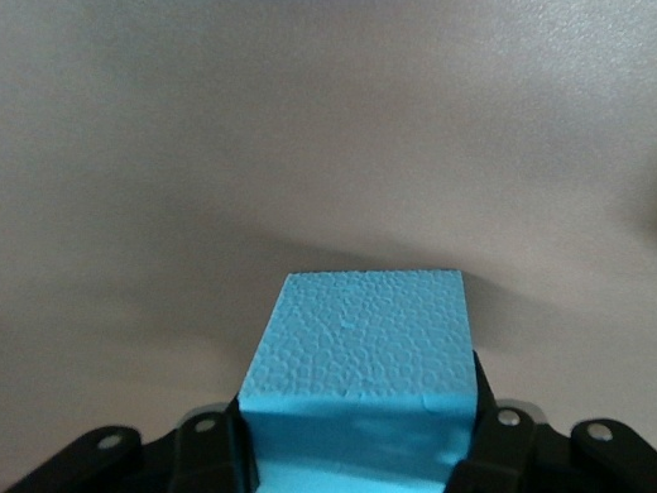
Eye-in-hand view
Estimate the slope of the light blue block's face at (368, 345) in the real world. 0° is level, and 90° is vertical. 88°.
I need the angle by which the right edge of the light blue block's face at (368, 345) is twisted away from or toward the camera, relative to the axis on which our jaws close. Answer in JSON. {"direction": "toward", "degrees": 1}
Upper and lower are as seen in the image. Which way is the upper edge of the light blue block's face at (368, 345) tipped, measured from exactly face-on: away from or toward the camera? Away.
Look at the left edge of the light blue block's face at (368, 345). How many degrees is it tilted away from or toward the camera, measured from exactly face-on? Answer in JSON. {"direction": "away", "degrees": 5}
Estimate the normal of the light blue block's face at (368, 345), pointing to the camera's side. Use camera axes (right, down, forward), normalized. (-0.09, -0.88, -0.47)
